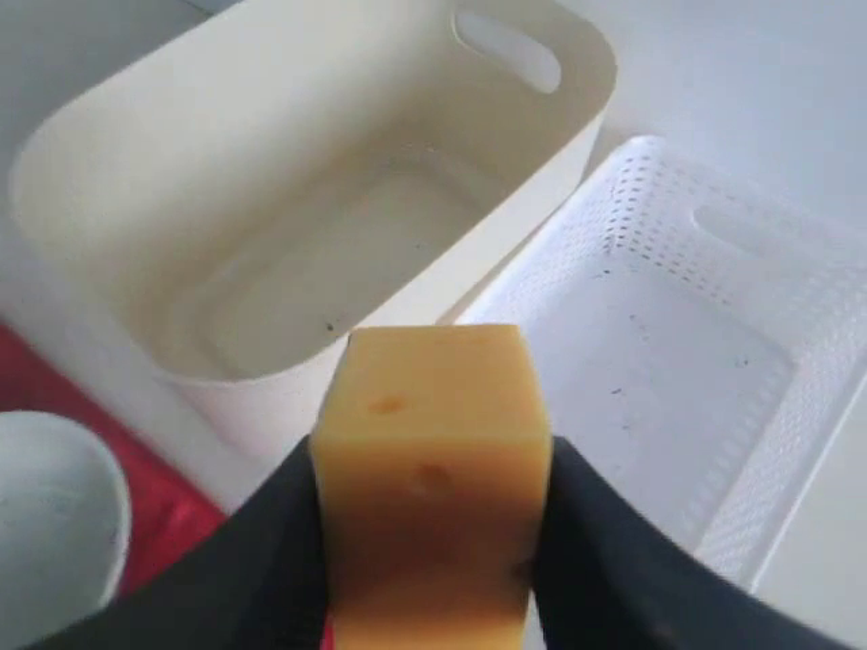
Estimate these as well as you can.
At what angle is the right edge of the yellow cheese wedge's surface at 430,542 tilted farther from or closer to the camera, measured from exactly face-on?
4 deg farther from the camera.
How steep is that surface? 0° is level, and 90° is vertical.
63 deg.
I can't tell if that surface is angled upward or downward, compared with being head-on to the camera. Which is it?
Downward.
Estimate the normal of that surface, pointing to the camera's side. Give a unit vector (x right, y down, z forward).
(0.05, 0.52, -0.85)
